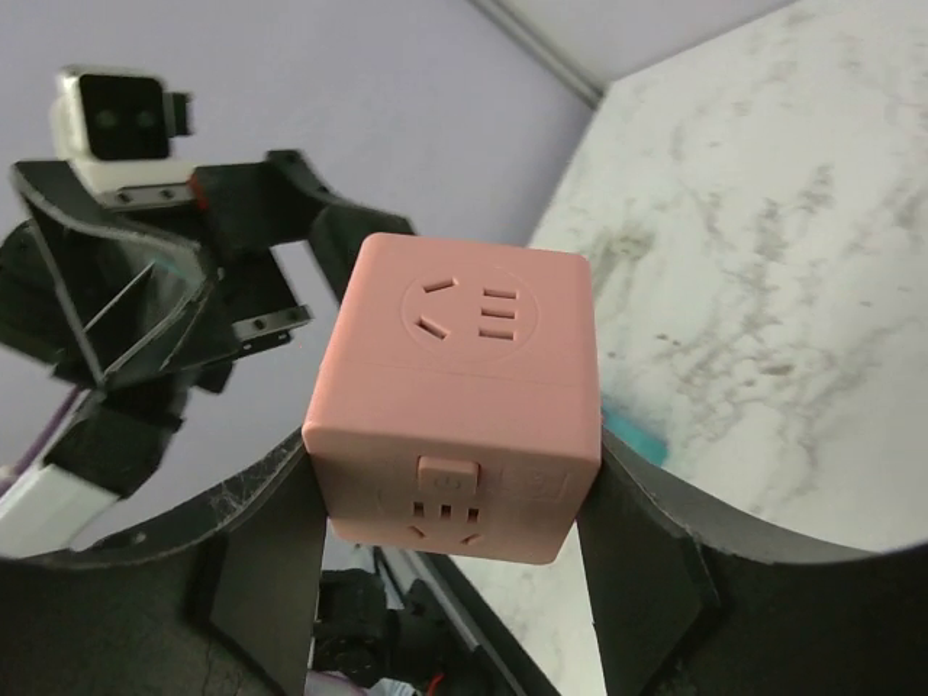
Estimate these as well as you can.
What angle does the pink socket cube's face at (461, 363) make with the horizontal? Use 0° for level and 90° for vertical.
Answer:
56°
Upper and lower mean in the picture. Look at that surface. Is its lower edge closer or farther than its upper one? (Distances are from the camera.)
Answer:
closer
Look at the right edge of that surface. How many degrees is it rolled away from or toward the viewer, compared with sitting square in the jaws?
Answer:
away by 2°
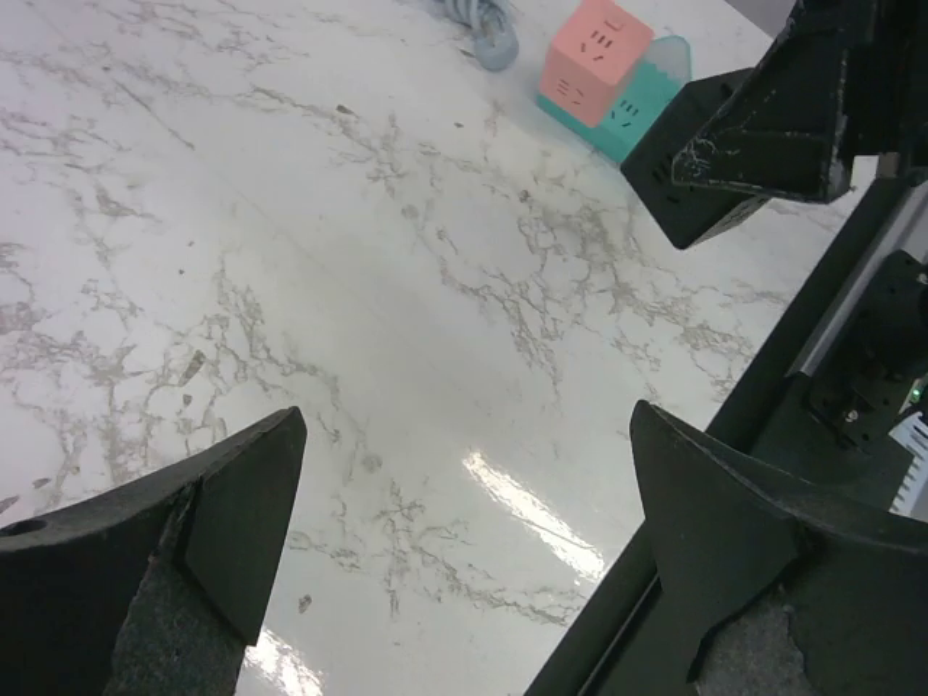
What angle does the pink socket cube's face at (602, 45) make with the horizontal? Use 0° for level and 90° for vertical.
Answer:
12°
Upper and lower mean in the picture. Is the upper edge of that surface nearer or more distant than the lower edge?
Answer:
more distant
